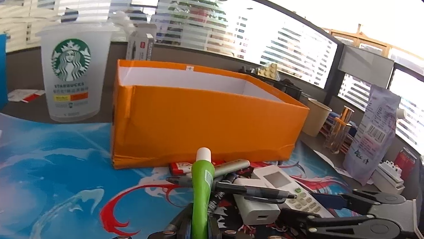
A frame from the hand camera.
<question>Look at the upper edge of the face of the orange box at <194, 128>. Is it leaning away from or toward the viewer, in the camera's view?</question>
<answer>toward</answer>
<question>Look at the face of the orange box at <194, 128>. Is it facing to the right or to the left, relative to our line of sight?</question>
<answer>right</answer>
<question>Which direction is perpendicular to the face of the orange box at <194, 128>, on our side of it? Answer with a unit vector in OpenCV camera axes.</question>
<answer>x=0.40, y=0.41, z=-0.82</answer>
